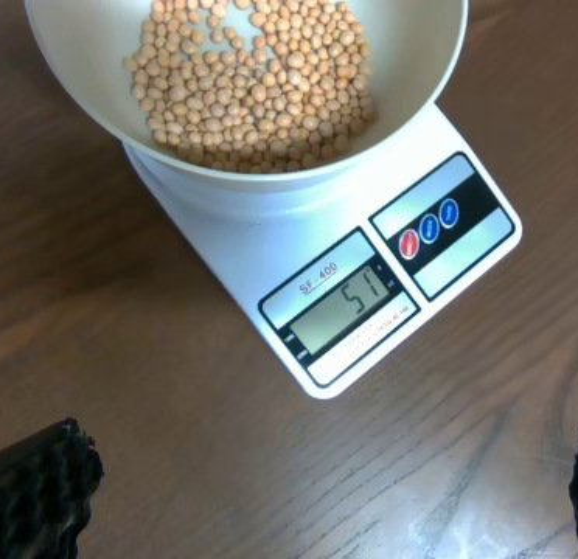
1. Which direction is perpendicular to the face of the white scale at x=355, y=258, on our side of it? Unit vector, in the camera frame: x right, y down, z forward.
(0.10, -0.07, -0.99)
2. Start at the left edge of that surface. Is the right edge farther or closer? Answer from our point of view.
Farther
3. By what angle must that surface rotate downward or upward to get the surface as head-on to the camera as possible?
Turn it down by 7 degrees
